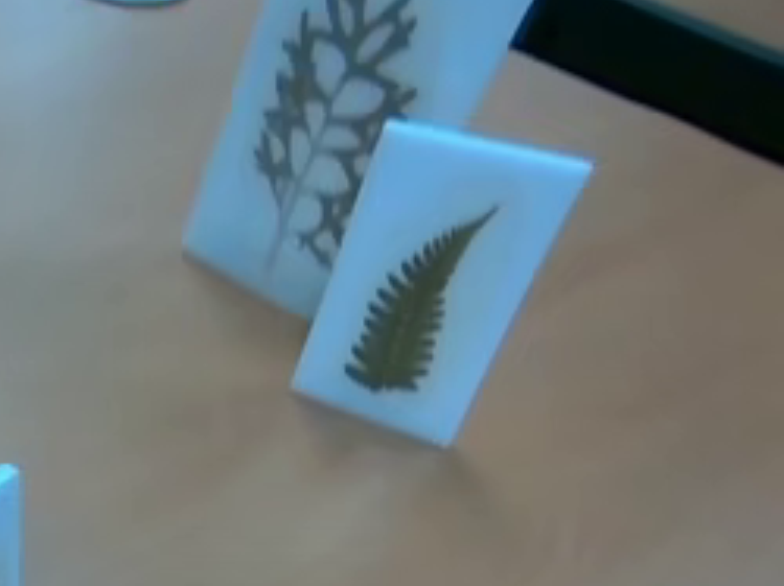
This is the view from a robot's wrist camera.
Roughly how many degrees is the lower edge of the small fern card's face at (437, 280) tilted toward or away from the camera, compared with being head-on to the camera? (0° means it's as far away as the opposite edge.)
away from the camera by 26°

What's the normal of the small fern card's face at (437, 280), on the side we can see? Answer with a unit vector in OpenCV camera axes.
[-0.17, 0.44, -0.88]

